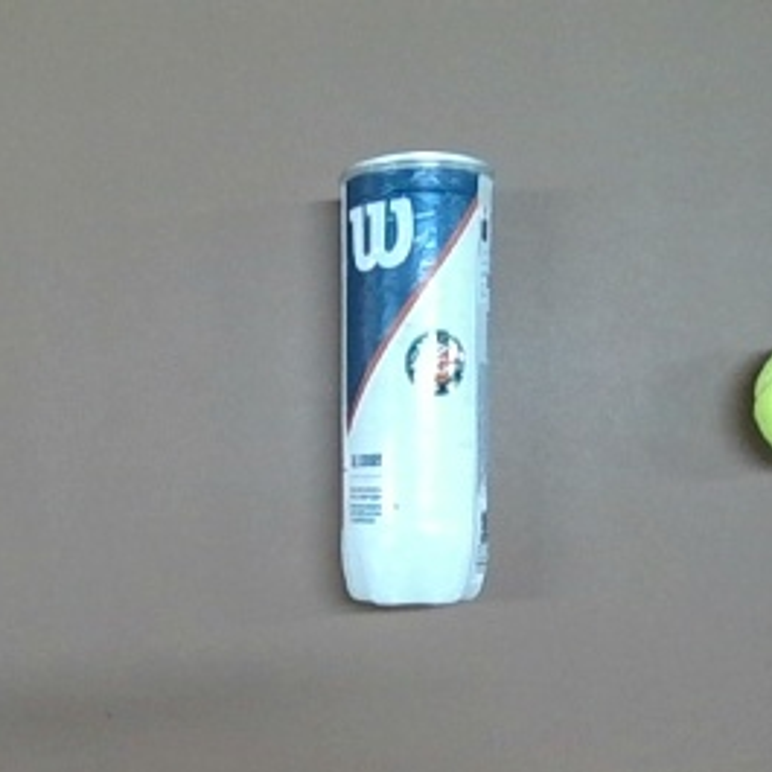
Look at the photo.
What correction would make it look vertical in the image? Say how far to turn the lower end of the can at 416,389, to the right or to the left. 0°
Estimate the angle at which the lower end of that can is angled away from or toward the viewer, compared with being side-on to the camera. 6° toward
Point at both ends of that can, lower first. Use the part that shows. 415,604 and 417,152
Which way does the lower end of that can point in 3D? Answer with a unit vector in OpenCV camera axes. [0.01, 0.99, -0.10]
